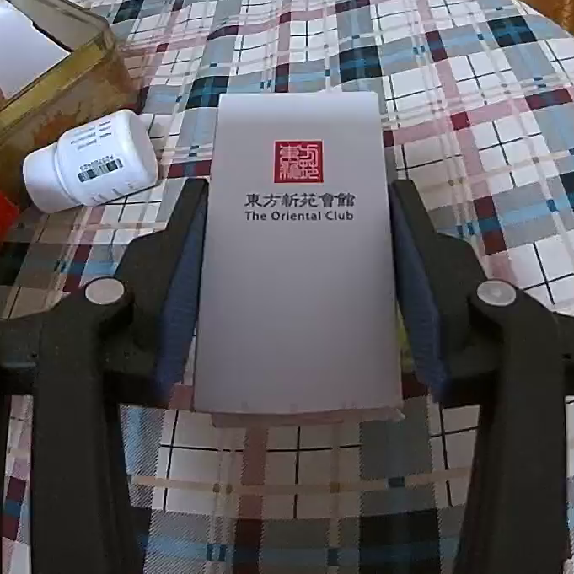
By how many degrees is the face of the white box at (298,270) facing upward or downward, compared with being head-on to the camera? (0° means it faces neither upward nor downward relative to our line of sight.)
up by 12 degrees
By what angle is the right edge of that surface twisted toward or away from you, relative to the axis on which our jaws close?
toward by 2 degrees
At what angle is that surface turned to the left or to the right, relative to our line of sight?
left by 2 degrees
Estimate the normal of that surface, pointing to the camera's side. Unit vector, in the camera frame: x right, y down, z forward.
(-0.05, -0.17, -0.98)
